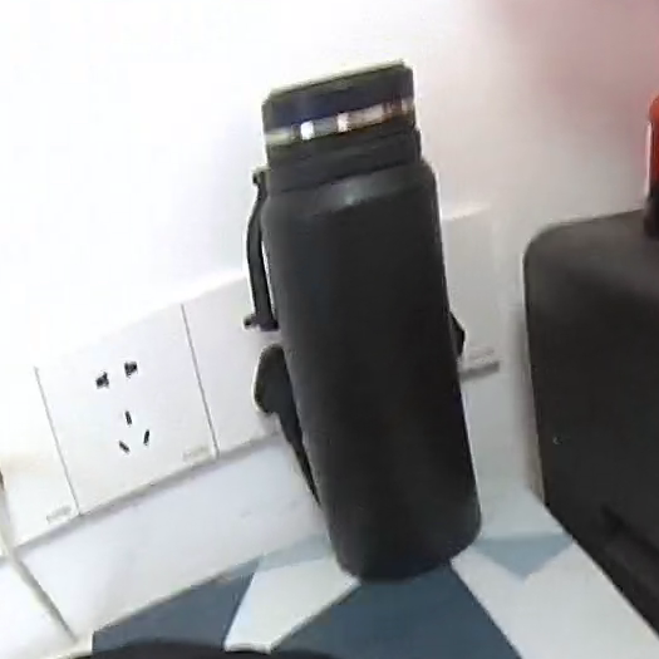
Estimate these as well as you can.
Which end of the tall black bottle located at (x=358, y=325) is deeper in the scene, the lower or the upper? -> Lower.
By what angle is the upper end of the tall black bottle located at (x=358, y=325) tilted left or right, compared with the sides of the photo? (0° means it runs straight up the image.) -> 9 degrees left.
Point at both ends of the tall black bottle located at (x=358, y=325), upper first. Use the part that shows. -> (x=329, y=77) and (x=410, y=575)
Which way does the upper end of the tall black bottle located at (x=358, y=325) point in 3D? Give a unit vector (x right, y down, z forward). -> (-0.22, -0.94, -0.24)
